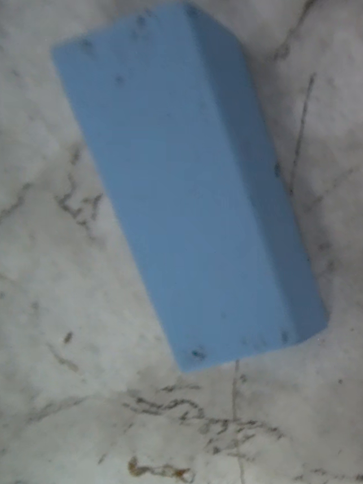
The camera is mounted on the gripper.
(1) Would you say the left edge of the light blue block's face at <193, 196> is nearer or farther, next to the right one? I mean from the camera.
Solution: Farther.
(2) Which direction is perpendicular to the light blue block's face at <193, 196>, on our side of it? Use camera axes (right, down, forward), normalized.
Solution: (-0.66, 0.06, -0.75)
